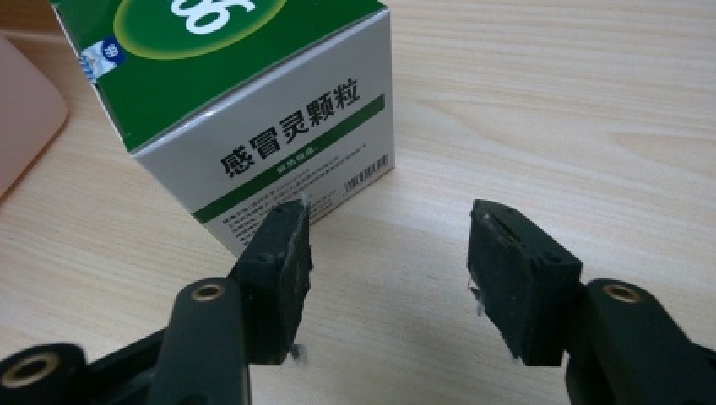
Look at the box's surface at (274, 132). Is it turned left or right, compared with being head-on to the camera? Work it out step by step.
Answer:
Normal (right, down, forward): (0.60, 0.66, -0.45)
Result: Right
